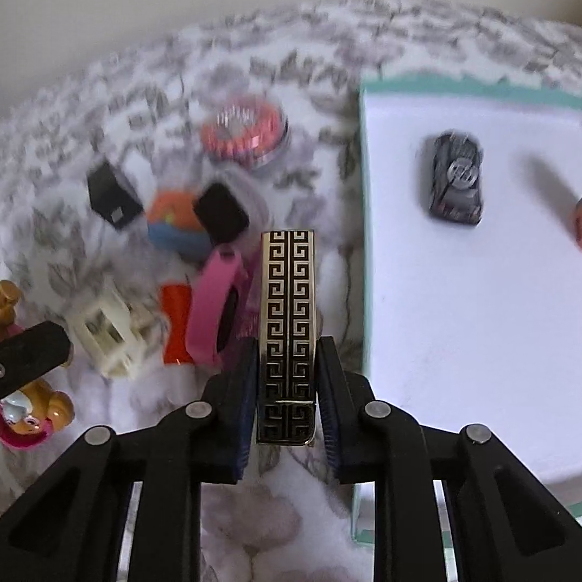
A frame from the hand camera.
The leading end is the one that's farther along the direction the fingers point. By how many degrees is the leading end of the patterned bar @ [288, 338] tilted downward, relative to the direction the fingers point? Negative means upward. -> -58
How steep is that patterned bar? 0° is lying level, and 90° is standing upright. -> 7 degrees
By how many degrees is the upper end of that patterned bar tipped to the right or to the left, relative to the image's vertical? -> 1 degree to the right
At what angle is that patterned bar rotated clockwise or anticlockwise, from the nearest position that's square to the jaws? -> 2 degrees clockwise
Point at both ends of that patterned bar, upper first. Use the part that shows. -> [290, 230] and [285, 445]
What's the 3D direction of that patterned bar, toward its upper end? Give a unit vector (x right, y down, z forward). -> (0.02, -0.98, 0.20)
